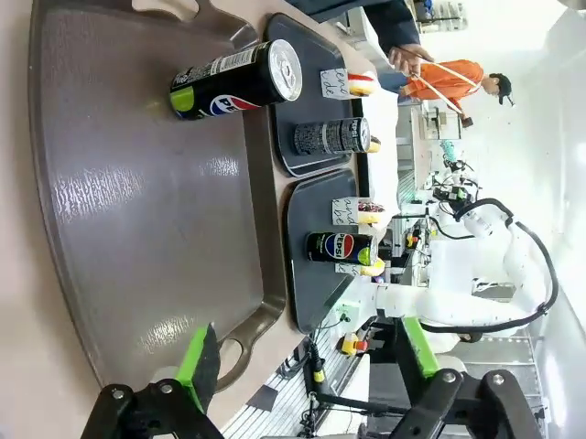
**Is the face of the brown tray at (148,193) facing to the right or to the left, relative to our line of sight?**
right

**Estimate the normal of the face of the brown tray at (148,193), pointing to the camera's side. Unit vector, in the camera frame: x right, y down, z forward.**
x=0.88, y=0.02, z=-0.47

